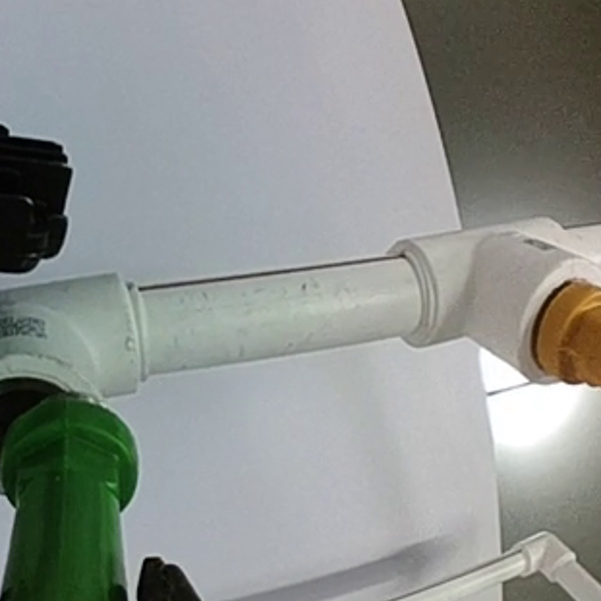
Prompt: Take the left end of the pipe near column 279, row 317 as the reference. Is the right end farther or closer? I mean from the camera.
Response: farther

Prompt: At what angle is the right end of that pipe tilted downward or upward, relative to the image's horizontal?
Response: upward by 9 degrees

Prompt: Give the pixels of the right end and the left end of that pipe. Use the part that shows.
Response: column 420, row 294 and column 138, row 337

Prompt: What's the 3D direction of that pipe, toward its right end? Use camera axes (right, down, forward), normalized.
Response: [0.88, -0.12, 0.47]

